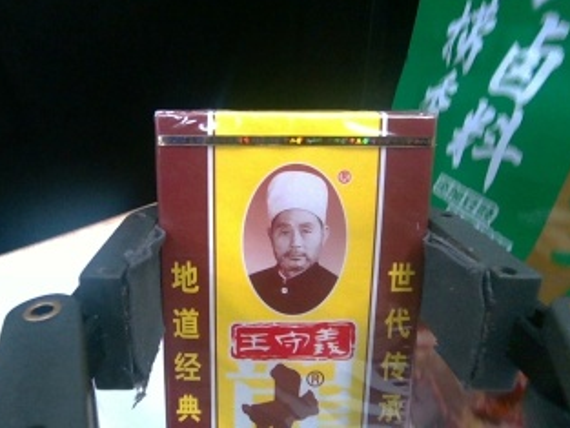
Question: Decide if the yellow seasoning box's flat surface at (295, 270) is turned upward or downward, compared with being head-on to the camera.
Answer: Down

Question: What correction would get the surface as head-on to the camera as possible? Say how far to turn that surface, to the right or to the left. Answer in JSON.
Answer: {"turn": "left", "degrees": 5}

